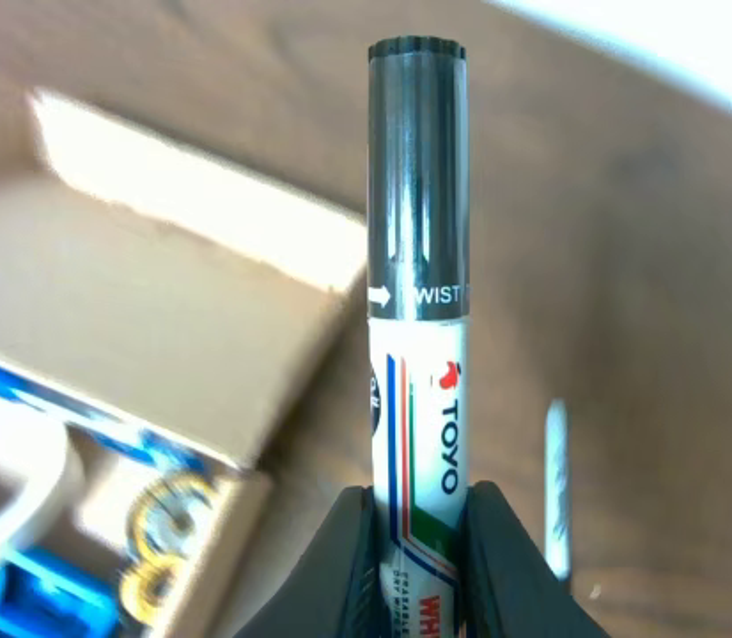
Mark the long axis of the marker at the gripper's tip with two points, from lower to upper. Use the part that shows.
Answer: x=415, y=635 and x=422, y=38
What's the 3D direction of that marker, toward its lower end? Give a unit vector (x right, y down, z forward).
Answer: [-0.01, 1.00, 0.07]
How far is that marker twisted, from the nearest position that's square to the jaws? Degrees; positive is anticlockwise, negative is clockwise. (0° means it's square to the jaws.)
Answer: 0
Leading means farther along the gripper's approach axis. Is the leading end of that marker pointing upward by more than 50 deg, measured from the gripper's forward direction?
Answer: Yes.
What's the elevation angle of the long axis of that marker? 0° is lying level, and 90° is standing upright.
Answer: 20 deg.
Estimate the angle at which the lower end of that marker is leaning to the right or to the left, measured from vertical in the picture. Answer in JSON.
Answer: {"direction": "left", "degrees": 1}
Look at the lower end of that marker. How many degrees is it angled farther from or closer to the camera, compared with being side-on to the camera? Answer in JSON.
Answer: {"direction": "farther", "degrees": 7}
